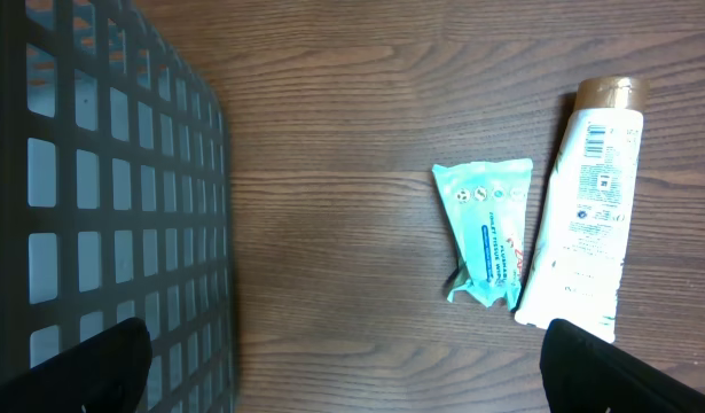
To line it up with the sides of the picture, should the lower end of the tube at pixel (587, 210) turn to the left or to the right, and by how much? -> Turn it right by 10°.
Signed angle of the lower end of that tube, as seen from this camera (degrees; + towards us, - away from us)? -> -1
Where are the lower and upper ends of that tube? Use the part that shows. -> (564, 336) and (611, 77)
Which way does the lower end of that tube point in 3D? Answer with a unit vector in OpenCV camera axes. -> [-0.12, 0.99, 0.09]
